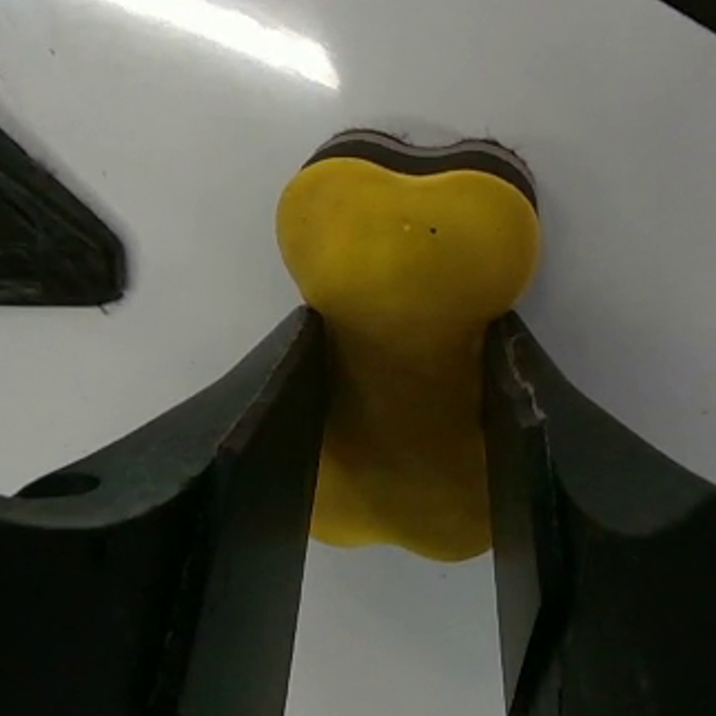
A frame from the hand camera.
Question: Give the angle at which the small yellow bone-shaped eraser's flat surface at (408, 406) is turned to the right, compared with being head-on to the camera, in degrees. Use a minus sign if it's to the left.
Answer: -6

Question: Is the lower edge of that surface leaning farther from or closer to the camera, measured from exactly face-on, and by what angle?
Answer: farther by 31°

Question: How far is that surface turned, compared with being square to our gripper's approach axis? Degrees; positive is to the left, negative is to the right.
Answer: 3

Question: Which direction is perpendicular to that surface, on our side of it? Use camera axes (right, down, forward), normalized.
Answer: [-0.14, 0.46, -0.87]

